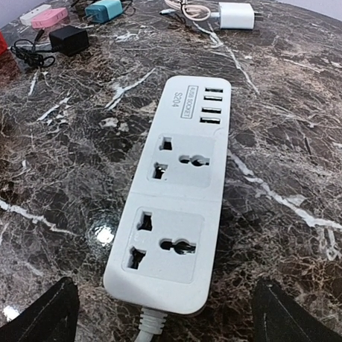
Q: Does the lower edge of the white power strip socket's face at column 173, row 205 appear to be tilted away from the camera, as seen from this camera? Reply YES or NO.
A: NO
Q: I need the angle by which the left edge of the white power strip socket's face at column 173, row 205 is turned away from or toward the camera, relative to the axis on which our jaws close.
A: 6° away from the camera
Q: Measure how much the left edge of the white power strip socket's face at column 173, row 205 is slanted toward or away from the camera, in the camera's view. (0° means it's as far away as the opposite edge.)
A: 6° away from the camera
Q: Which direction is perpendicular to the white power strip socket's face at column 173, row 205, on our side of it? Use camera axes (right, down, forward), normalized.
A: (-0.10, -0.55, -0.83)
